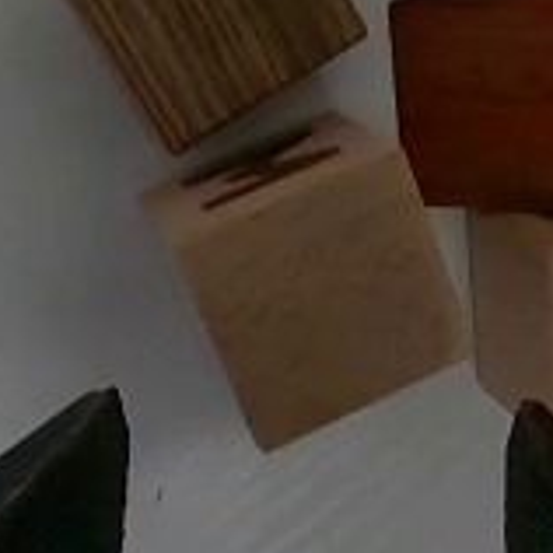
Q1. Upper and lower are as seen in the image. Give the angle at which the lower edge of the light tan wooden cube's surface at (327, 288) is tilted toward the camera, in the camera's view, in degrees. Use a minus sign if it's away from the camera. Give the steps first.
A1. Normal (right, down, forward): [0.18, 0.29, -0.94]
Result: -18

